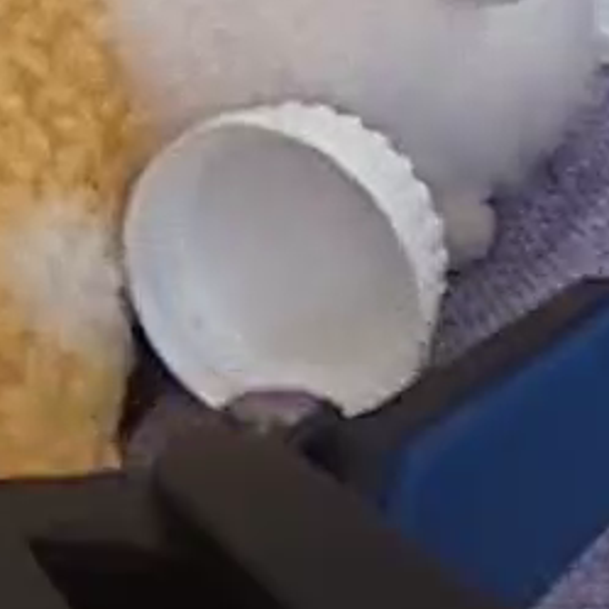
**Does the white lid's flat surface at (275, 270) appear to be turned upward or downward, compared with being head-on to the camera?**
Down.

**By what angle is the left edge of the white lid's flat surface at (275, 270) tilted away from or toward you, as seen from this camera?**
Away by 20°.

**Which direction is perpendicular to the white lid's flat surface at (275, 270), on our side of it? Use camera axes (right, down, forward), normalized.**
x=-0.32, y=0.26, z=-0.91

